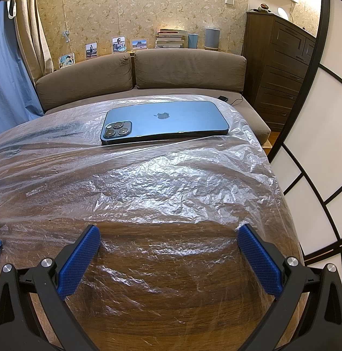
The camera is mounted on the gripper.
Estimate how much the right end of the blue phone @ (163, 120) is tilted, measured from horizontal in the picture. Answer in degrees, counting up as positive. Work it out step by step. Ends: right (228, 118); left (99, 129)
Result: 5
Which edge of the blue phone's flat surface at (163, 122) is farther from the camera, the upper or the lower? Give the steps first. Normal (right, down, forward): x=0.00, y=-0.60, z=-0.80
Result: Upper
